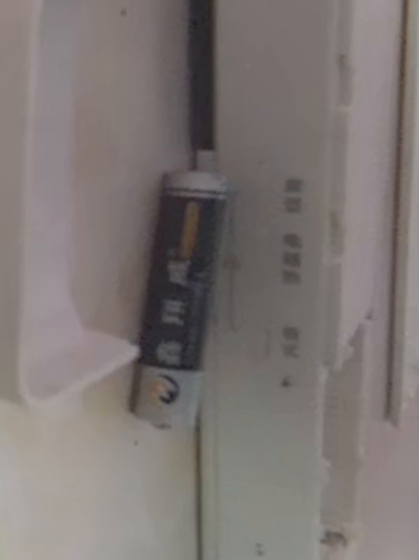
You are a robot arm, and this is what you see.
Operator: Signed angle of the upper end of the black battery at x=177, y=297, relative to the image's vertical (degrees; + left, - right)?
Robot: -7
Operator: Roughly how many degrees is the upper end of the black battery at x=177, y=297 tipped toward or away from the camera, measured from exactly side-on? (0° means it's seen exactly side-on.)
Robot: 4° toward the camera
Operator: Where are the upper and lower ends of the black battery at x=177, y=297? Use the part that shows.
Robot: x=194, y=166 and x=161, y=426
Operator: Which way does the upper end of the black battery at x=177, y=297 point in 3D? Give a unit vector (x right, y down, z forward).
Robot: x=0.12, y=-0.99, z=-0.05
